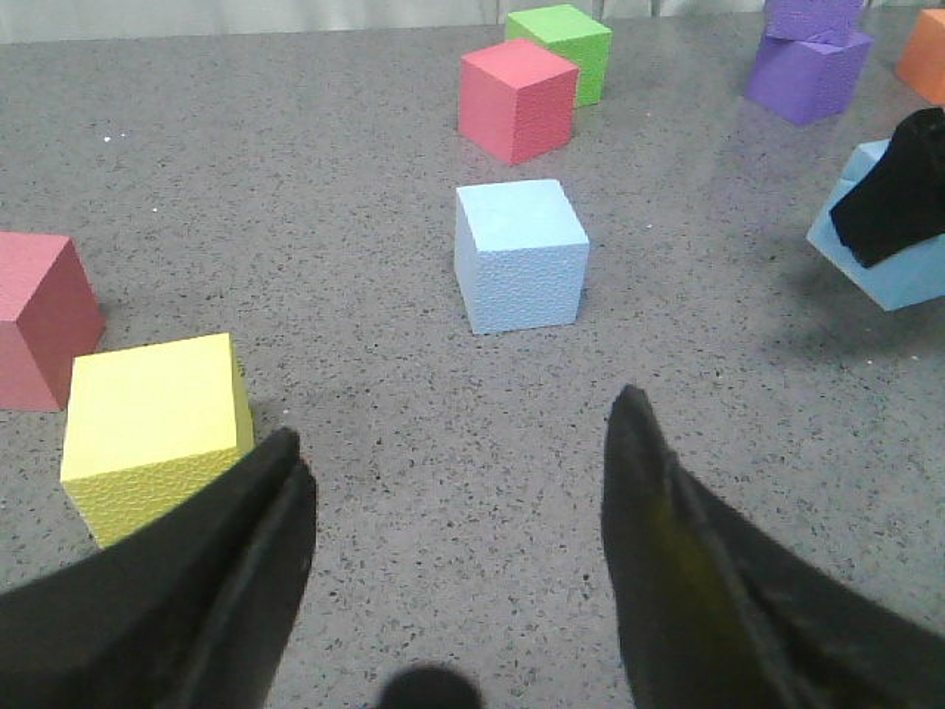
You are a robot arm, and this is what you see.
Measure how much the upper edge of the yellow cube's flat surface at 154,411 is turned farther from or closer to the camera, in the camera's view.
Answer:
farther from the camera by 41°
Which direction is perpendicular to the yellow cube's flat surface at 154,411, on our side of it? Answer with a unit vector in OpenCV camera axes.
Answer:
x=0.04, y=-0.69, z=-0.72
